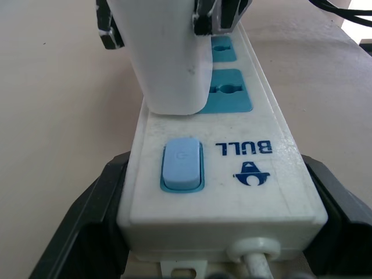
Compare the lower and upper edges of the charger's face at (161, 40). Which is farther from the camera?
lower
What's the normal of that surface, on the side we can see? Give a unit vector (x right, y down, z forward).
x=-0.05, y=0.79, z=-0.61
